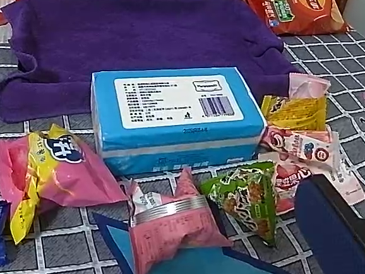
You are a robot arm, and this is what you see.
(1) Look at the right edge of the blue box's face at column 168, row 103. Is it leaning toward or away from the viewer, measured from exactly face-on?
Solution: Away from the viewer
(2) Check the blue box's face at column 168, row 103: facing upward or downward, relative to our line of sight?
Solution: Upward
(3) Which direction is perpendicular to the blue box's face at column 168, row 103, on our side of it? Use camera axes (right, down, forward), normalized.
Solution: x=0.18, y=-0.63, z=-0.75
